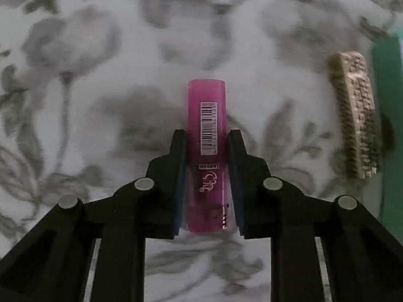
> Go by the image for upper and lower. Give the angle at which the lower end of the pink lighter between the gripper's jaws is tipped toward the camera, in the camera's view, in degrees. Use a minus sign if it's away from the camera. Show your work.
Ends: lower (x=205, y=233); upper (x=208, y=79)
Axis, upper to lower (right, down, forward): x=-0.02, y=1.00, z=0.04
Result: -4
